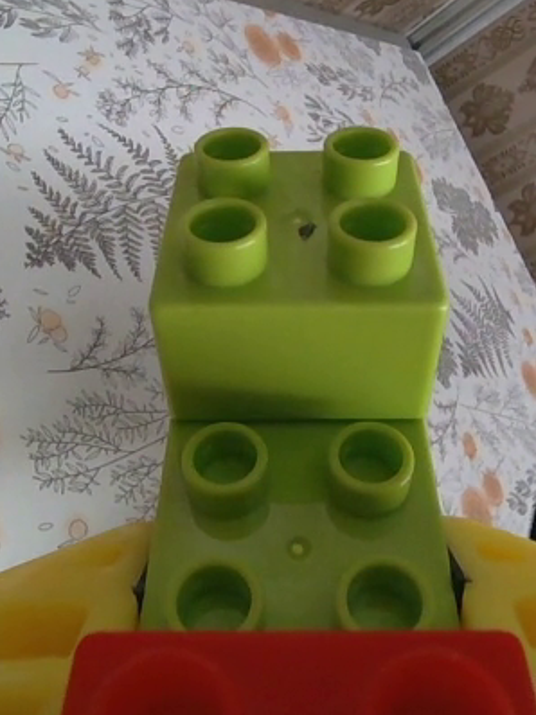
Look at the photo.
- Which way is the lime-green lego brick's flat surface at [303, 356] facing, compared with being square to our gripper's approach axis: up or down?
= Down.
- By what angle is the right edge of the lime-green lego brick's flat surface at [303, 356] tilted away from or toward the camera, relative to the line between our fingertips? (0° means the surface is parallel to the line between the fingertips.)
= 1° toward.
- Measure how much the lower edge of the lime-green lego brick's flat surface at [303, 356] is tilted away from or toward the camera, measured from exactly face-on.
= 47° away.
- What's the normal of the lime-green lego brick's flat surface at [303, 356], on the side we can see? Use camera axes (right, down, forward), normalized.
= [-0.02, 0.74, -0.68]
